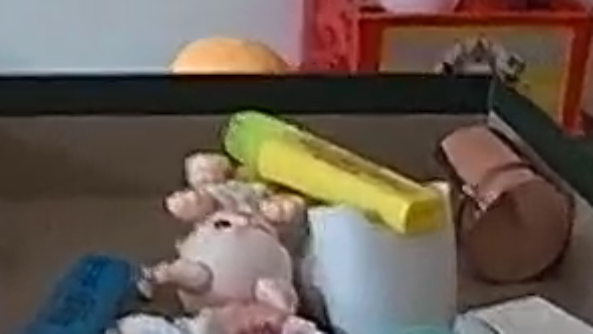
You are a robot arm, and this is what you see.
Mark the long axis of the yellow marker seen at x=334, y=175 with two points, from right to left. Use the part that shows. x=443, y=221 and x=225, y=130
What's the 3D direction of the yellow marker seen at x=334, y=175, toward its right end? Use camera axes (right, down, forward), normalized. (0.65, 0.27, -0.71)
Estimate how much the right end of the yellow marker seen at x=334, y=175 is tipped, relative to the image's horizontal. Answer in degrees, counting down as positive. 23
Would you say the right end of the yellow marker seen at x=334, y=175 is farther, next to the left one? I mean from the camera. no
